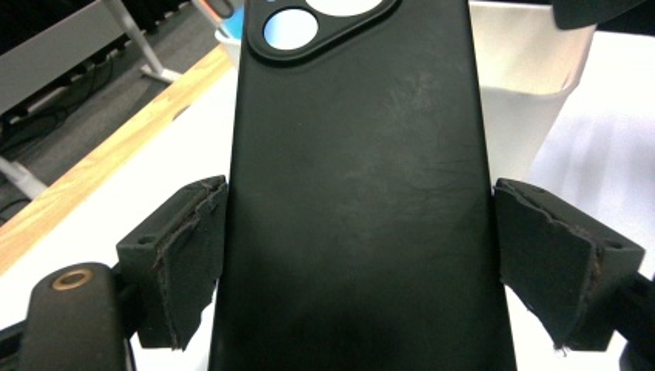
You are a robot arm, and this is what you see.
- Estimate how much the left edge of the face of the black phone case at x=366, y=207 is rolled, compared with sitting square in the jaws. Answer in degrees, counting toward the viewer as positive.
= -4
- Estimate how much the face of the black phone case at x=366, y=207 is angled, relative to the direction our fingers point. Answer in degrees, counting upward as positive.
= 32
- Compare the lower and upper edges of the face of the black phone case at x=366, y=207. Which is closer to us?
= lower
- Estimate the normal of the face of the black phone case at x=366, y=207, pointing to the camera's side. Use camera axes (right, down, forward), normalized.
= [-0.06, -0.25, -0.97]
